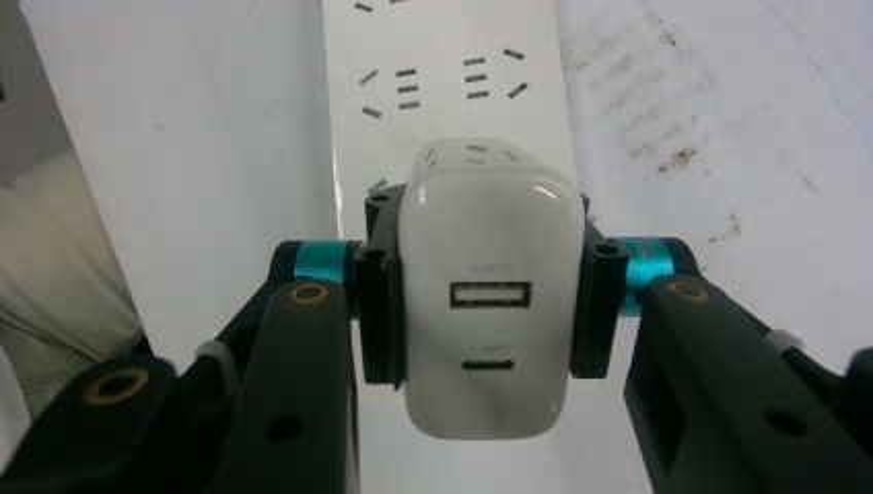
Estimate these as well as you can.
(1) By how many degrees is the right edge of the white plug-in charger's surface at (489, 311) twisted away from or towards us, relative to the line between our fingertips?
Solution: Towards by 2°.
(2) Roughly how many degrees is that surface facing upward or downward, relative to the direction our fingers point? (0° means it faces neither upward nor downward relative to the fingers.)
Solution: Down by 1°.
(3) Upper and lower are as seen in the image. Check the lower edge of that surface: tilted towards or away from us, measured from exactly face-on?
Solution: Away.
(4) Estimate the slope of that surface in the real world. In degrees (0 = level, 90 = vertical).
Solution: 25°.
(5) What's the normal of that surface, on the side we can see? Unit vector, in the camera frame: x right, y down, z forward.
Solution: x=-0.02, y=0.33, z=-0.94
